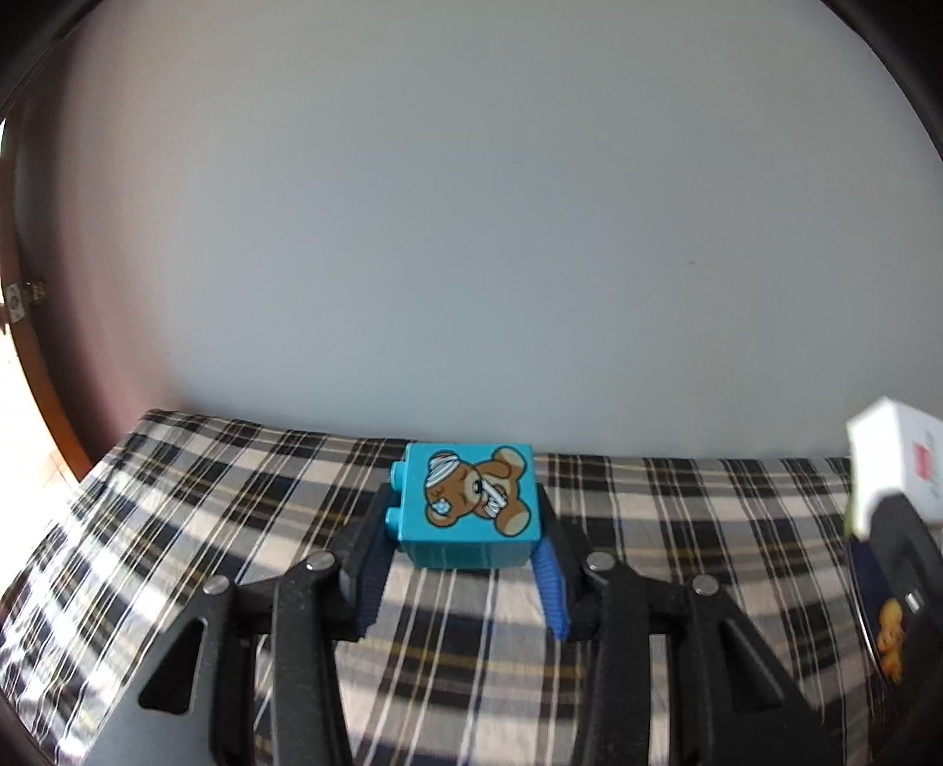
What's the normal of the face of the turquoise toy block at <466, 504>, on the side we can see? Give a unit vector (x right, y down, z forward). [0.02, -0.67, -0.75]
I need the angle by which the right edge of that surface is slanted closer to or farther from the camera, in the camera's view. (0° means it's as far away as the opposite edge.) 0 degrees
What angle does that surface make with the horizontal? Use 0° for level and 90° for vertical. 19 degrees
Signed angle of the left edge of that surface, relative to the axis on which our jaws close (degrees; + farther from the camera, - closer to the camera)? 1
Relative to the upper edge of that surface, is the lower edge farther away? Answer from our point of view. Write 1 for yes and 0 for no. 0
